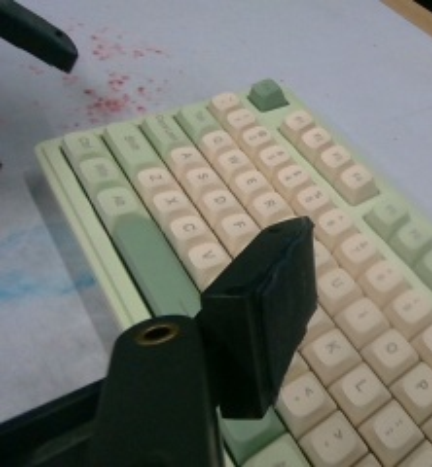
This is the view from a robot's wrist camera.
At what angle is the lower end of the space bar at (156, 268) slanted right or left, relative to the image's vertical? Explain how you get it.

Ends: lower (186, 319); upper (124, 215)
Result: Right by 30 degrees.

